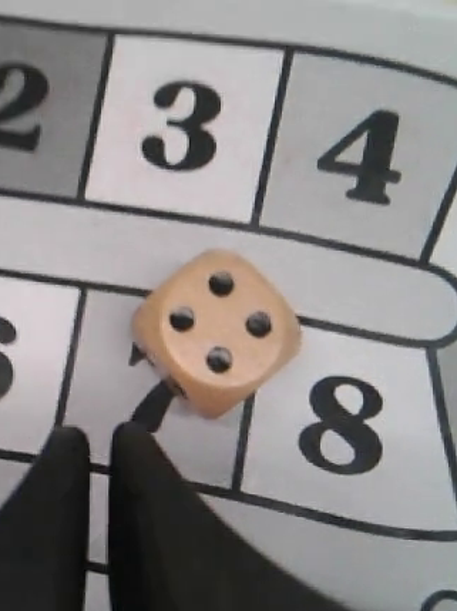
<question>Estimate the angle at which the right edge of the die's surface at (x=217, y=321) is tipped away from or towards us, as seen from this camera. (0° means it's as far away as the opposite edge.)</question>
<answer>5 deg away from us</answer>
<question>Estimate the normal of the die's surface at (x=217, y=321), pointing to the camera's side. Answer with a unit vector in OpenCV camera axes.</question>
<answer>(0.10, -0.15, -0.98)</answer>
